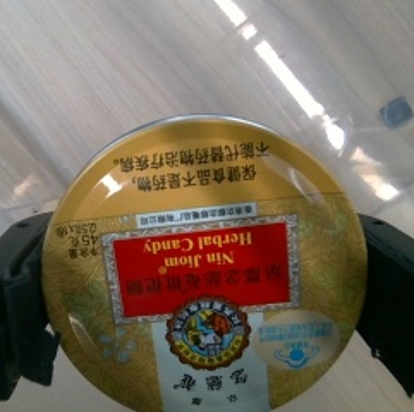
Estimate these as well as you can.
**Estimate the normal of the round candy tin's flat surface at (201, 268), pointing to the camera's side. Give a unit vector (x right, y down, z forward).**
[0.13, 0.16, -0.98]

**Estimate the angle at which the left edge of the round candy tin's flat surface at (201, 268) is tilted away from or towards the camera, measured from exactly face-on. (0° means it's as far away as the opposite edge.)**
towards by 7 degrees

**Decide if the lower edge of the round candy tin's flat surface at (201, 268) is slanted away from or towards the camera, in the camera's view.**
away

